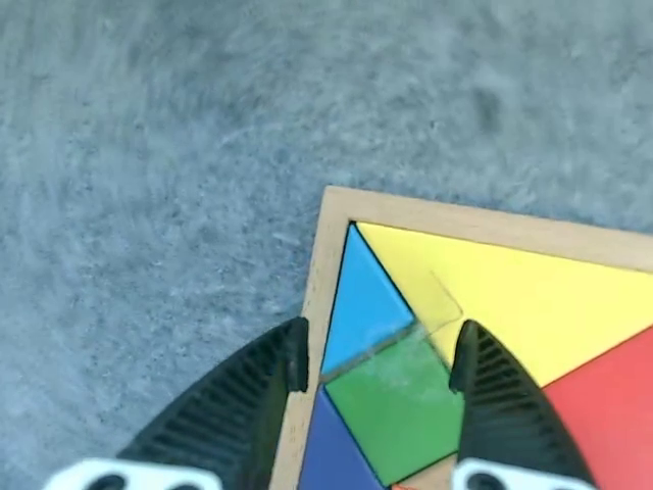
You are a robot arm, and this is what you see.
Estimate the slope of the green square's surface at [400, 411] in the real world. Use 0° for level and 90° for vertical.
2°
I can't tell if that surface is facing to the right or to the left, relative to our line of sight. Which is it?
left
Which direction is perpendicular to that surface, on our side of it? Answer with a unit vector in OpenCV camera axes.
x=-0.28, y=-0.02, z=-0.96
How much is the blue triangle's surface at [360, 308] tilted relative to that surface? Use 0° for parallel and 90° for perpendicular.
0°
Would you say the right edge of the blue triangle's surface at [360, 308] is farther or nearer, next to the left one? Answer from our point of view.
nearer
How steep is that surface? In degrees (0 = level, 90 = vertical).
2°
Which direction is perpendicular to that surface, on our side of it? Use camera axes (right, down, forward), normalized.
x=-0.28, y=-0.02, z=-0.96
